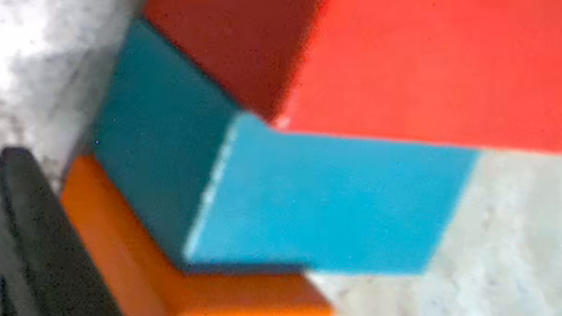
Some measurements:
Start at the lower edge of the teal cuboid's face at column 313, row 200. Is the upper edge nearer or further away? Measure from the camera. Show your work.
Normal (right, down, forward): (0.61, 0.58, -0.54)
Result: nearer
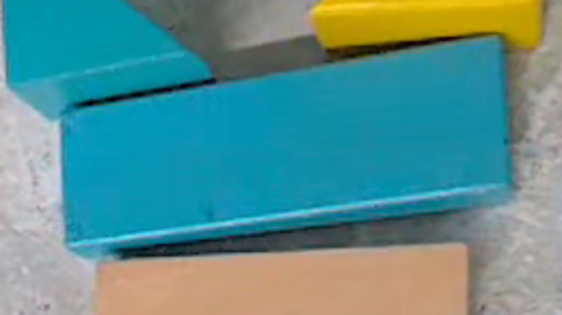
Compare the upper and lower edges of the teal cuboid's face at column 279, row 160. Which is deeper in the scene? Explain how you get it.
Normal (right, down, forward): (-0.09, -0.26, -0.96)
Result: upper
